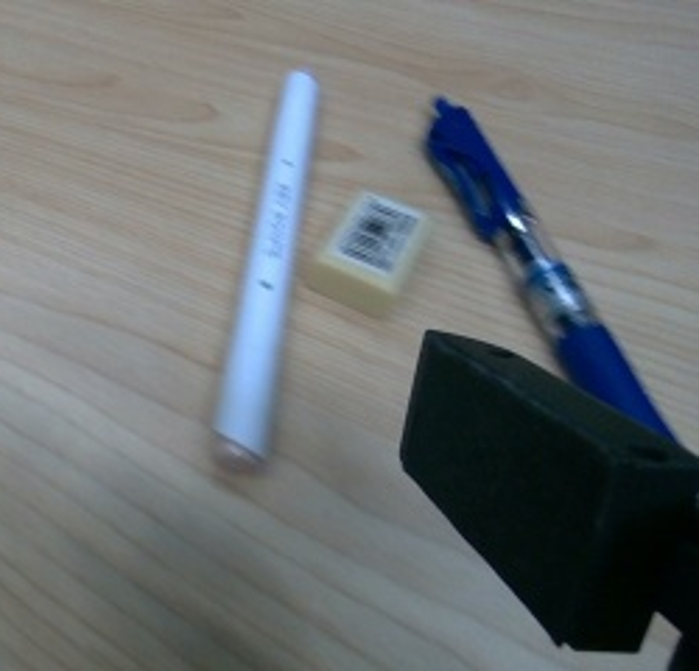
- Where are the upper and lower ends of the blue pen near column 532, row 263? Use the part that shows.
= column 429, row 104 and column 650, row 444
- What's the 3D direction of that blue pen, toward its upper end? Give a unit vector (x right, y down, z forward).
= x=-0.29, y=-0.82, z=0.49
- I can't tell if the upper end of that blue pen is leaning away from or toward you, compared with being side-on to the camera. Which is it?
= Away
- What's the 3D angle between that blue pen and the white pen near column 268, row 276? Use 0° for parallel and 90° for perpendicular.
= 21°
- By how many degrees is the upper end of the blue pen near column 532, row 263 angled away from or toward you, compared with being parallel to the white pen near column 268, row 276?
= 11° toward
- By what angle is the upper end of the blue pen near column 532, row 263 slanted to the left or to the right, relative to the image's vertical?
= 33° left
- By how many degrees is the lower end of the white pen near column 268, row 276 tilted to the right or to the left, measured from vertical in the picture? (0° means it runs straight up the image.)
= 9° left
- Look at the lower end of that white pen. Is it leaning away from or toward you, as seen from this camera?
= Toward
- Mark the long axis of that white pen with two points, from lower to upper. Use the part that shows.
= column 237, row 466 and column 301, row 71
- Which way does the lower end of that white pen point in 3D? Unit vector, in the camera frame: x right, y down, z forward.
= x=-0.05, y=0.82, z=-0.57
